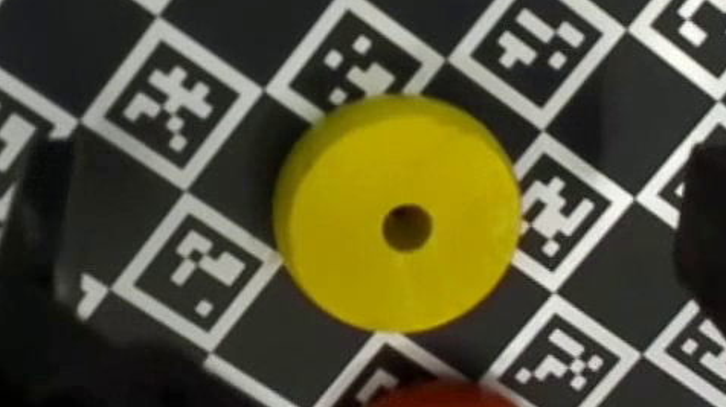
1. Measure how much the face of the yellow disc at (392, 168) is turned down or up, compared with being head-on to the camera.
Down by 22°.
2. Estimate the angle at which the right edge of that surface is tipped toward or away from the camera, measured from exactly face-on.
Away from the camera by 15°.
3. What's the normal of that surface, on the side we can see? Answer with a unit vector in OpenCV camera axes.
(0.21, 0.40, -0.89)
